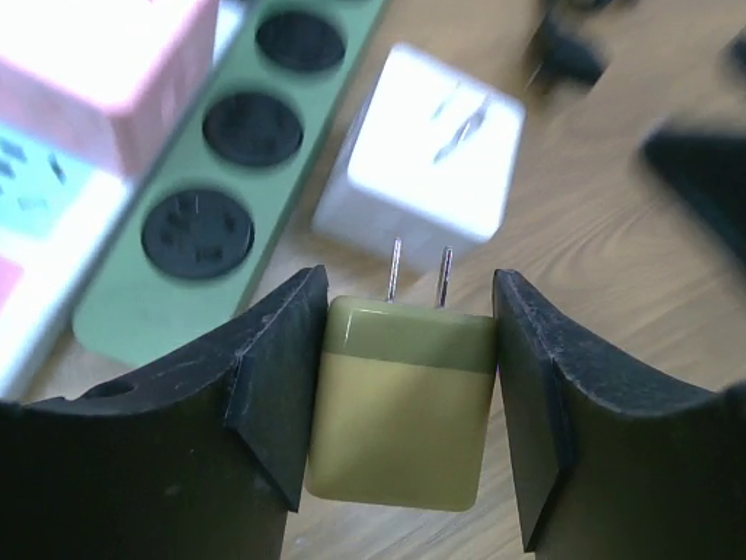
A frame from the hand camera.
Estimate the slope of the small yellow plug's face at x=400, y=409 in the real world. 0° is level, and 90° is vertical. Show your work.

Normal (right, down, forward): x=-0.03, y=0.04, z=-1.00
Up: x=0.30, y=-0.18, z=-0.94
Result: 23°.

